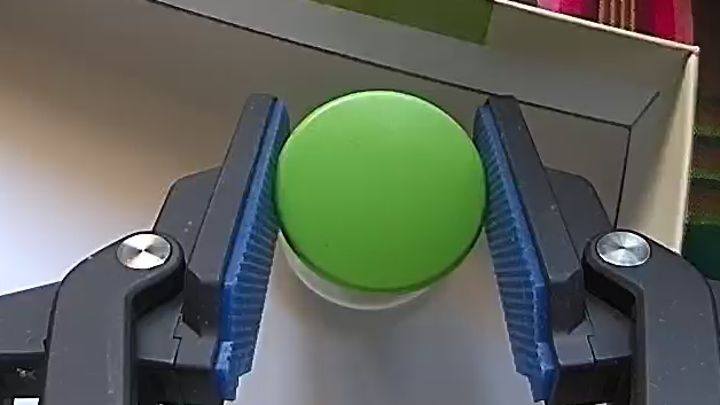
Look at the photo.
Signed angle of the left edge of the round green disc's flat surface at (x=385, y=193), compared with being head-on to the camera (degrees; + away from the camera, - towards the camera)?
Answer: -4
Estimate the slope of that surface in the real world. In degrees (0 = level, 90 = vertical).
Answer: 5°.
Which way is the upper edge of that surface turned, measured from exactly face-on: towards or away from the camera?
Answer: Away.
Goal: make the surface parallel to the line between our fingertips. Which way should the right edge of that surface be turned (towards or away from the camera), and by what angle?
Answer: Turn it 3° towards the camera.
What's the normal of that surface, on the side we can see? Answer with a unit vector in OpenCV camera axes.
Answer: x=0.04, y=-0.21, z=-0.98
